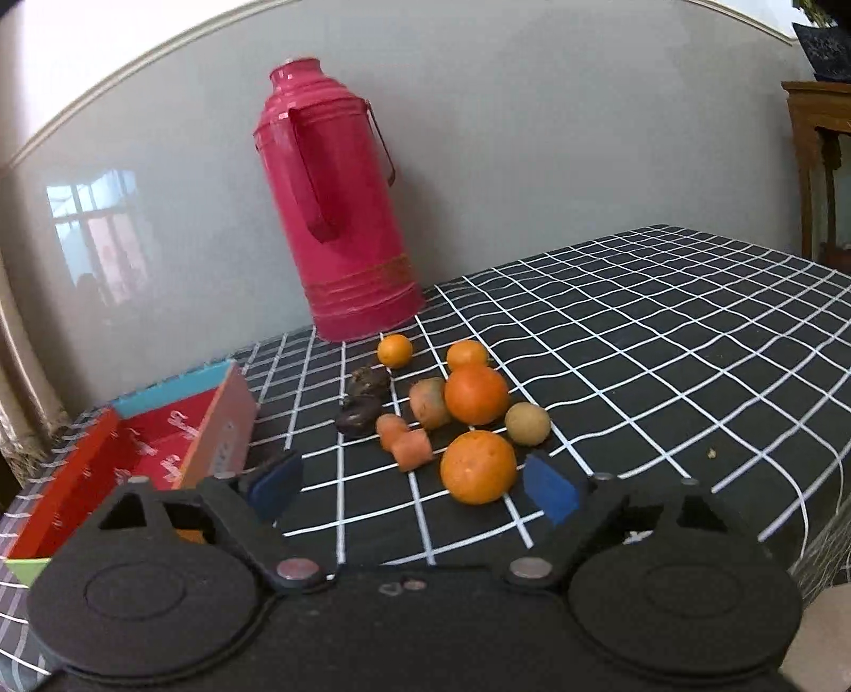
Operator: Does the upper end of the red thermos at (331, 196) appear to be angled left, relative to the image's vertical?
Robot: yep
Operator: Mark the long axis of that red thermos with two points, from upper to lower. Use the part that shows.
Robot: (293, 59) and (374, 336)
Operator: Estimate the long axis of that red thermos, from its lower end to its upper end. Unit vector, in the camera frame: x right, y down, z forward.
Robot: [-0.23, -0.88, -0.41]
